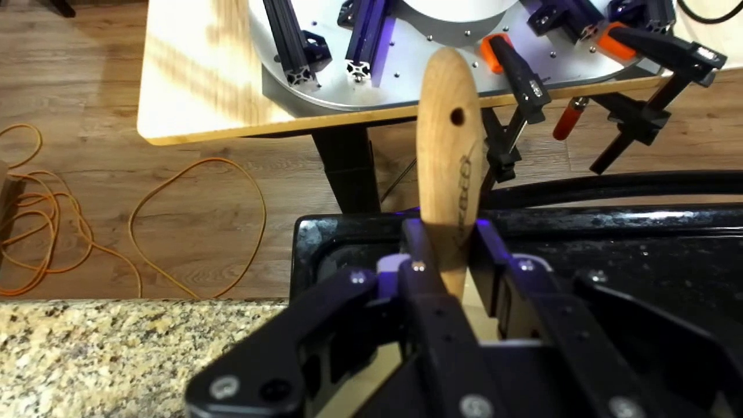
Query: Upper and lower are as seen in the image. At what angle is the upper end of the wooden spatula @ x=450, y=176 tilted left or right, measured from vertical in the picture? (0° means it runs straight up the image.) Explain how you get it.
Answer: Ends: upper x=451, y=48; lower x=450, y=298
Result: 0 deg
